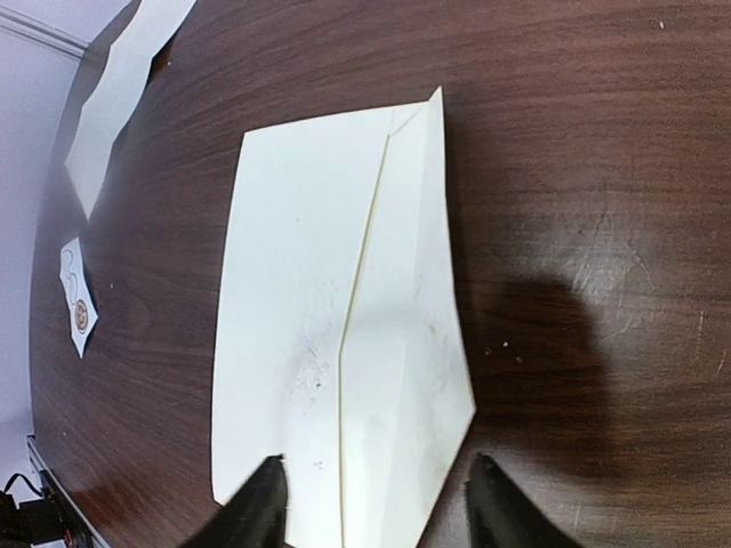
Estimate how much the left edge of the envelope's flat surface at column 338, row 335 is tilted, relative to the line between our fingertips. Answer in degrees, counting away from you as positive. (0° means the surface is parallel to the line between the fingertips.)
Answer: 27
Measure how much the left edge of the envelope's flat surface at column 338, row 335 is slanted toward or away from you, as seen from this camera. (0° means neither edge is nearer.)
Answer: 33 degrees away
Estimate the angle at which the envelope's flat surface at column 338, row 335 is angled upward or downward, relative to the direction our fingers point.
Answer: 31 degrees up
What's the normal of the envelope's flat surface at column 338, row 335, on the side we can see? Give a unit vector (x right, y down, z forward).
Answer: (-0.49, -0.10, -0.87)
